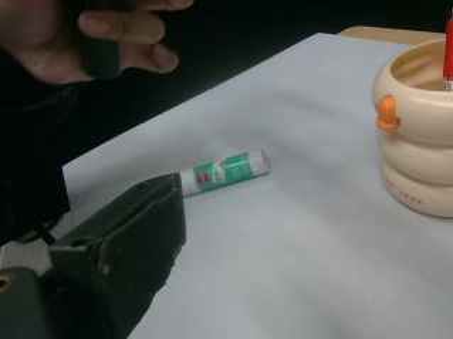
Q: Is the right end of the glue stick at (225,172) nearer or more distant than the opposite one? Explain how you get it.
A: Ends: right (267,160); left (180,185)
Axis, left to right (right, down, forward): [0.93, -0.28, -0.25]
Result: nearer
